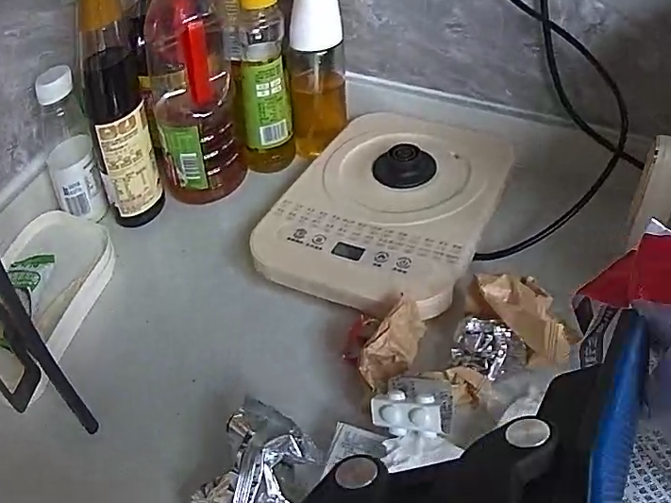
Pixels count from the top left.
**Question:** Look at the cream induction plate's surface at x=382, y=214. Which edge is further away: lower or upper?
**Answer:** Upper

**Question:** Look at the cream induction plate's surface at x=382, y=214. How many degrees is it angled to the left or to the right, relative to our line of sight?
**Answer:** 8° left

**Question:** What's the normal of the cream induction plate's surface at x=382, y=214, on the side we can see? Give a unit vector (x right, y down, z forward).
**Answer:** (-0.15, -0.74, -0.65)

